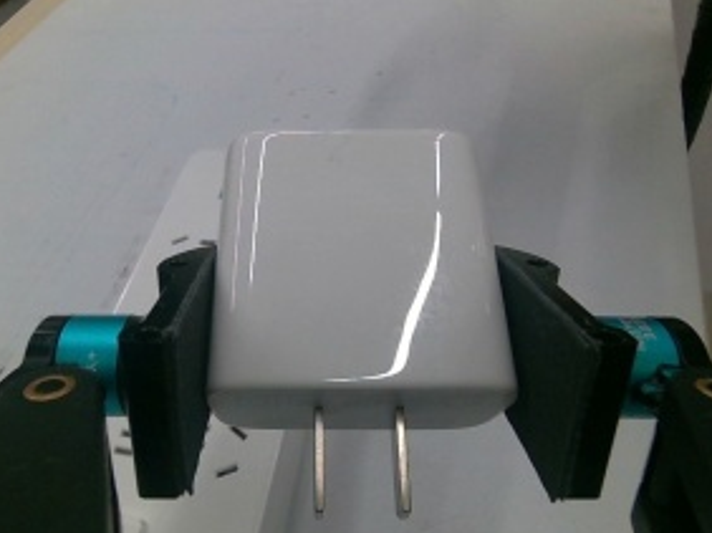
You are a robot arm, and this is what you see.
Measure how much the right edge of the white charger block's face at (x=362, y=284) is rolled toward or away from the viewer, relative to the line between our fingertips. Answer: 1° toward
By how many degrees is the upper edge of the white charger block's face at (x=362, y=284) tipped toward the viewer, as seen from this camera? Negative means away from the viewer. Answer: -28
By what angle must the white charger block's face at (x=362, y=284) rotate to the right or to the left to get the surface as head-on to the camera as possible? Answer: turn it 5° left
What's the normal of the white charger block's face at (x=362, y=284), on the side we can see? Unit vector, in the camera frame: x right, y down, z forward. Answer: (0.06, -0.50, -0.87)
